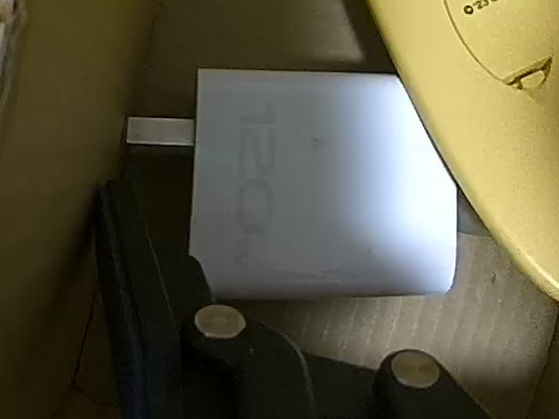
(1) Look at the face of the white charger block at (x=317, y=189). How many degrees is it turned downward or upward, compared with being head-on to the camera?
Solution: 3° upward
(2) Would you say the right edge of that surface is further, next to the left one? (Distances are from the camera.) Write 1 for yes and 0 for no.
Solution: 1
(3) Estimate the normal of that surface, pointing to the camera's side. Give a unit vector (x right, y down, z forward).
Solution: [0.10, -0.02, -0.99]
